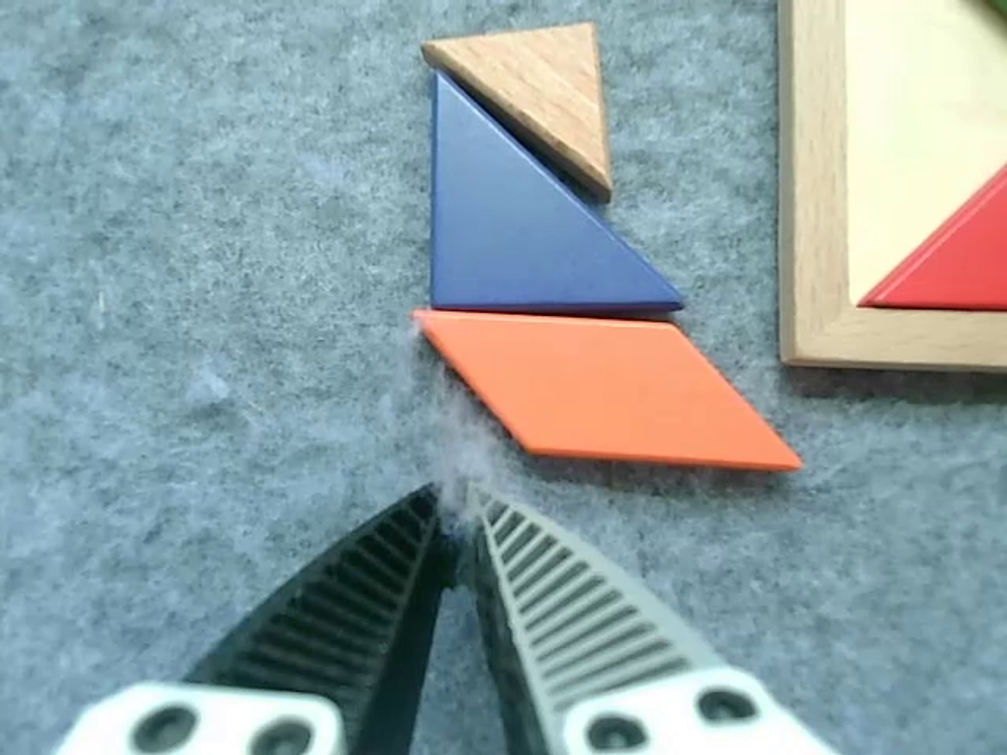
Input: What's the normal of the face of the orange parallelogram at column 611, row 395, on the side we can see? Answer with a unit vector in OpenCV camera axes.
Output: x=-0.05, y=-0.14, z=-0.99
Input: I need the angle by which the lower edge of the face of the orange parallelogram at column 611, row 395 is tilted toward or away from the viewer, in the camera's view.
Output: Toward by 6°
